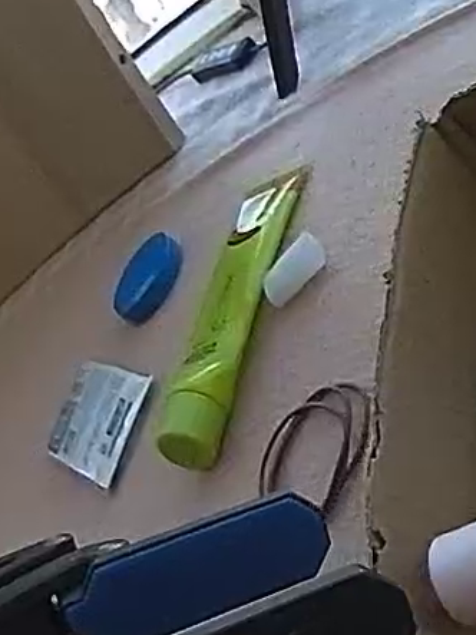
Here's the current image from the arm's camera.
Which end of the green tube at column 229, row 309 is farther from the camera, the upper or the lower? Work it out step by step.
Ends: upper column 290, row 157; lower column 181, row 467
Axis, lower to upper (right, down, forward): x=0.28, y=-0.74, z=0.61
Result: the upper end
